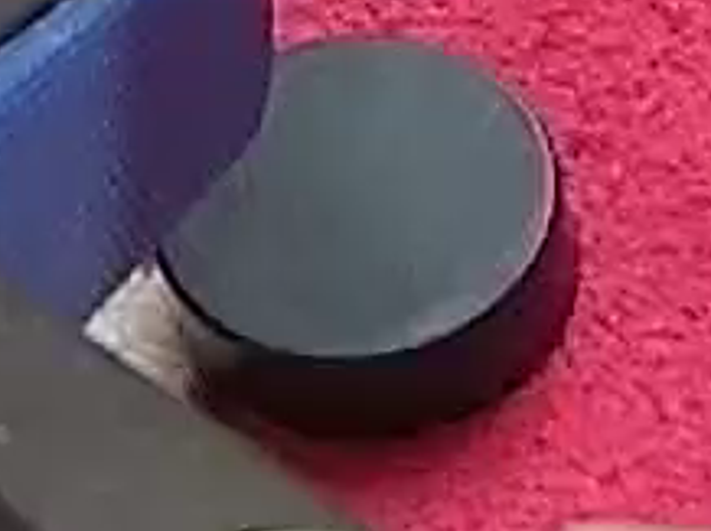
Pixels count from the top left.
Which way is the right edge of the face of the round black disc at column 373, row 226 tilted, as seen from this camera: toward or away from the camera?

toward

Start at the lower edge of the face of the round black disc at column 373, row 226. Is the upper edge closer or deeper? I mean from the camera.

deeper

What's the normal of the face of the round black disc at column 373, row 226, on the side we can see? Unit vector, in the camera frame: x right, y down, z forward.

[-0.17, -0.55, -0.81]

